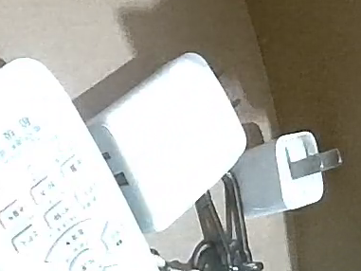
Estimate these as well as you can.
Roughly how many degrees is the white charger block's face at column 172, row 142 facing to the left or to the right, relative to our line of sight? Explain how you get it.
Normal (right, down, forward): x=0.58, y=-0.18, z=-0.80
Result: right by 35 degrees
